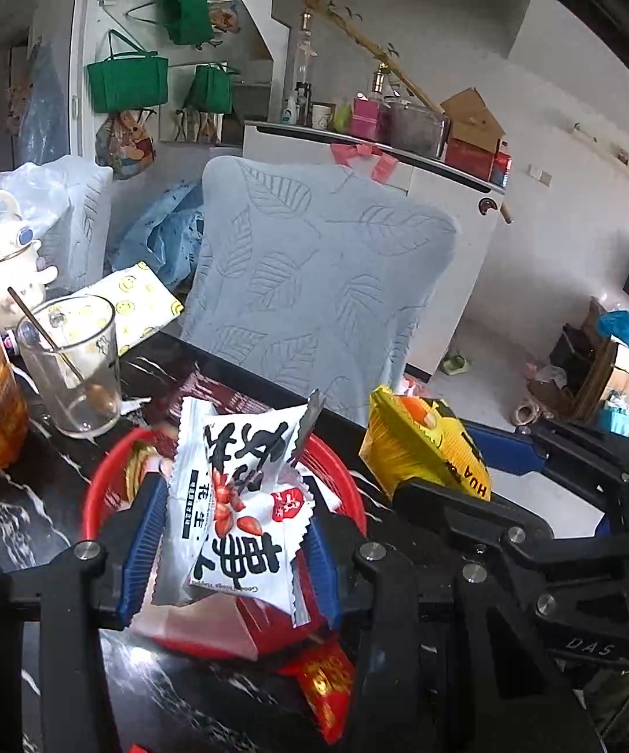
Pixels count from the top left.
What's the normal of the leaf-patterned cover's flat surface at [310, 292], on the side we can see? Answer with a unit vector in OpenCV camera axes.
[-0.18, 0.18, -0.97]
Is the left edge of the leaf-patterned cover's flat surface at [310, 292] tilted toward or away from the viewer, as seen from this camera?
Away
